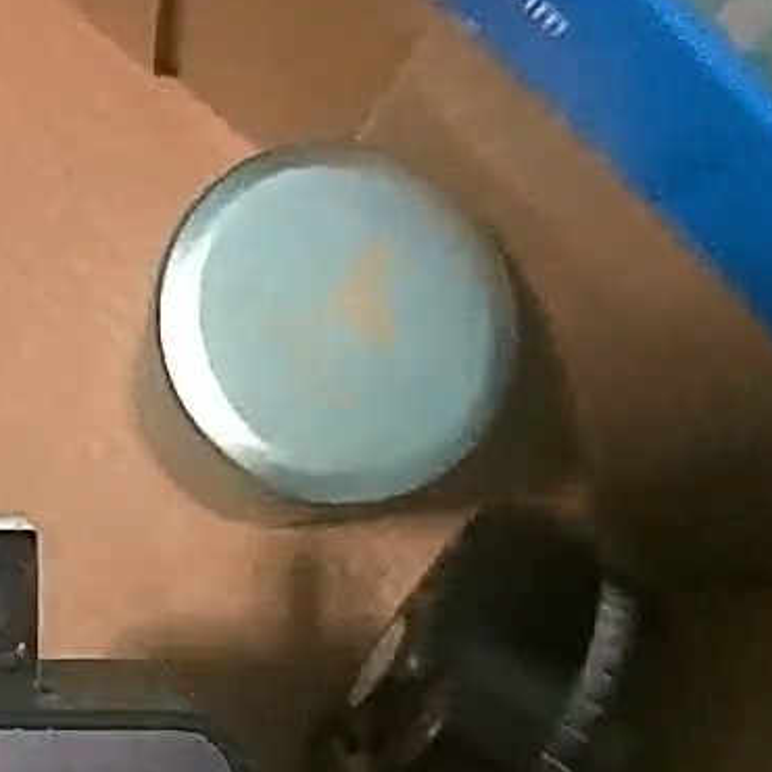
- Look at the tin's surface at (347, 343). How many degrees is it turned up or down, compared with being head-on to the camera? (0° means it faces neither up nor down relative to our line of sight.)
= 9 deg up
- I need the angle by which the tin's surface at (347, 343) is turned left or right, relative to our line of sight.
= 11 deg right
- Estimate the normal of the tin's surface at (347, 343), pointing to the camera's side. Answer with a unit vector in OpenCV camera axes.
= (0.23, -0.11, -0.97)
